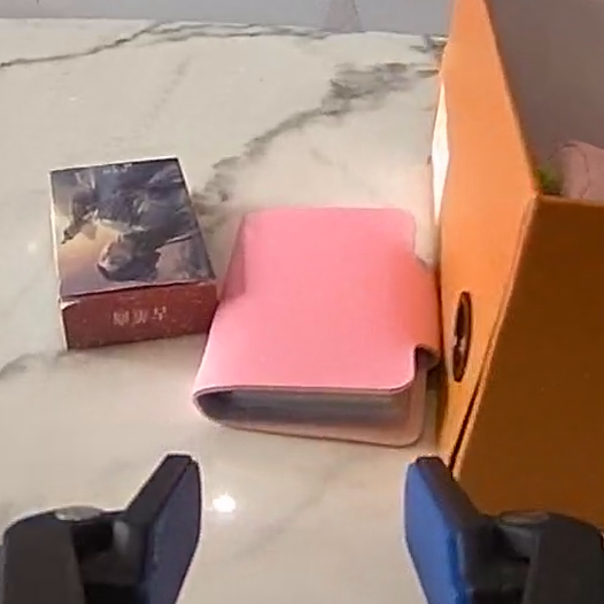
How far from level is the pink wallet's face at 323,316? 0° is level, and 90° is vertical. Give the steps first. Normal (right, down, forward): [-0.05, -0.77, -0.64]
Up: [0.06, -0.76, -0.64]
Result: 7 deg
